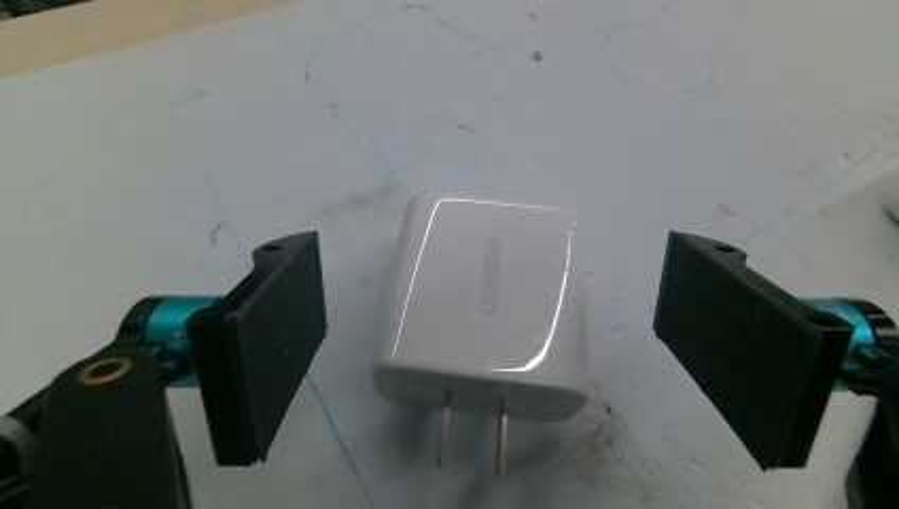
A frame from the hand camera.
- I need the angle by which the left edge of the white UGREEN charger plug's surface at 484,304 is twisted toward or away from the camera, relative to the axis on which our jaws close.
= 2° toward
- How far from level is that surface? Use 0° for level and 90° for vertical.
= 1°
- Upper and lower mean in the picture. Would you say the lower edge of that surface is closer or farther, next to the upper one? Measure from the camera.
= closer
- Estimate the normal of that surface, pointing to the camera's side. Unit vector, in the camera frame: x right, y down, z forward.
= [0.04, -0.54, -0.84]
